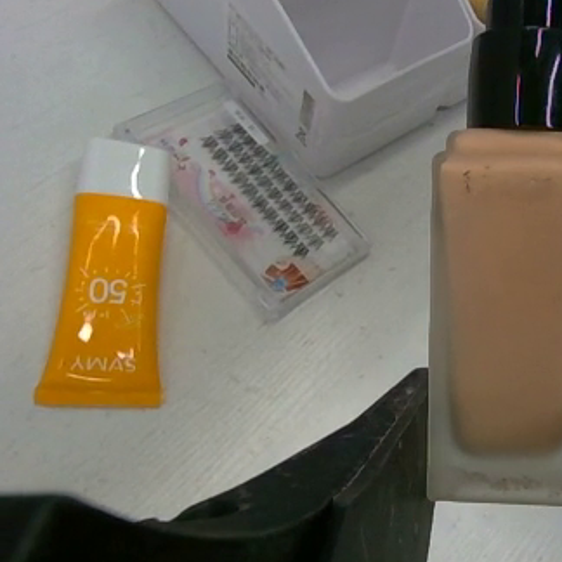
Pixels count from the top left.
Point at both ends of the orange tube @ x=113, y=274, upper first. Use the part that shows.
x=126, y=143 and x=100, y=406

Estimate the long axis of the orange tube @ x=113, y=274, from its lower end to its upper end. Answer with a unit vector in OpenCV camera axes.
x=0.05, y=-0.97, z=0.22

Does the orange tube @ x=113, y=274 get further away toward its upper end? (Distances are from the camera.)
Yes

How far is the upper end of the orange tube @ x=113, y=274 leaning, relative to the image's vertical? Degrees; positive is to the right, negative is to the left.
6

